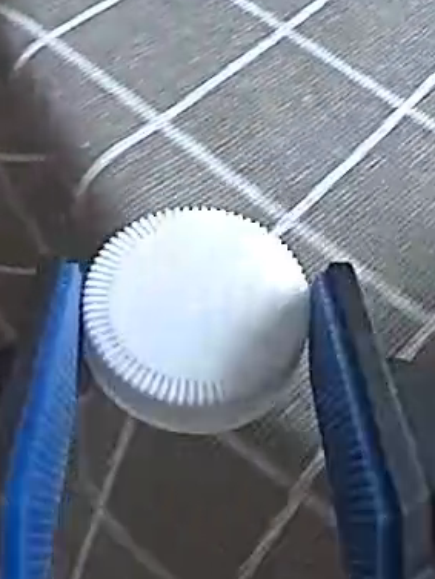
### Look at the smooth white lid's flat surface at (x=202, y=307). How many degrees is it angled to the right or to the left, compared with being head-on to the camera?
4 degrees to the right

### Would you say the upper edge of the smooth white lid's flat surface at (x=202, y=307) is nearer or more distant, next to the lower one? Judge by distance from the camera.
More distant

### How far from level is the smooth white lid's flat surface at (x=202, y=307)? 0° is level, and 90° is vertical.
6 degrees

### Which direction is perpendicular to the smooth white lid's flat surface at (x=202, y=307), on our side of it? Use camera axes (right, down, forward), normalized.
(0.08, -0.43, -0.90)

